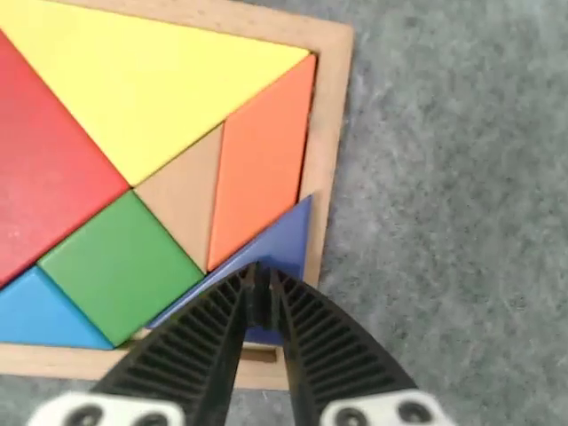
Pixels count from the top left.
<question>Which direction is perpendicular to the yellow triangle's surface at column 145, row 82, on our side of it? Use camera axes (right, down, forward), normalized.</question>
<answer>(0.12, 0.08, -0.99)</answer>
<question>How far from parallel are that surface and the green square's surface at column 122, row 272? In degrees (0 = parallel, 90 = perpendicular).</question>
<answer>3°</answer>
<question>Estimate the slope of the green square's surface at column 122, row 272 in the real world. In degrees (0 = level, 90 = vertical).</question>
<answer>1°</answer>
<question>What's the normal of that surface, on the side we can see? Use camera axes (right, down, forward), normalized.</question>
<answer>(0.11, 0.12, -0.99)</answer>
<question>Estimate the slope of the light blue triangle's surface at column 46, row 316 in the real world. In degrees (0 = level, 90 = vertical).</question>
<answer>3°</answer>
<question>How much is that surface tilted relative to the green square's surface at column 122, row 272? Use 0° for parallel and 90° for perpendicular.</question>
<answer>2°</answer>
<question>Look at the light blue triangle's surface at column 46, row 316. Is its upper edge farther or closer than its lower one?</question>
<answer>Closer</answer>
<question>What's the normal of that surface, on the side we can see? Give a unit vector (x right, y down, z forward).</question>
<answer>(0.08, 0.15, -0.99)</answer>
